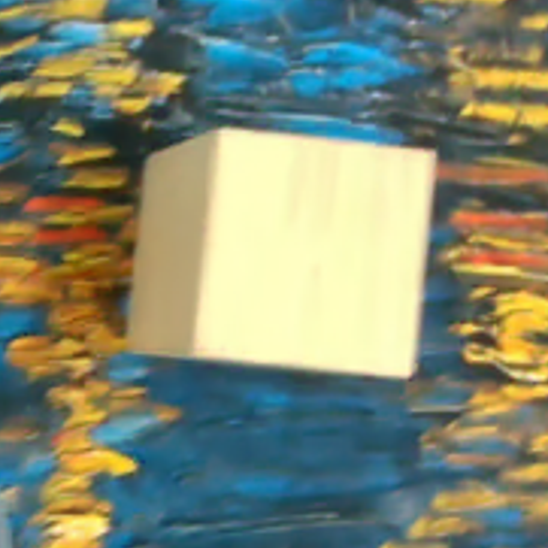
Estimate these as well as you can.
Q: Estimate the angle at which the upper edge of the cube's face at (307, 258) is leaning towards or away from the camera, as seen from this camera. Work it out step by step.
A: Normal (right, down, forward): (0.37, -0.04, -0.93)
Result: away by 3 degrees
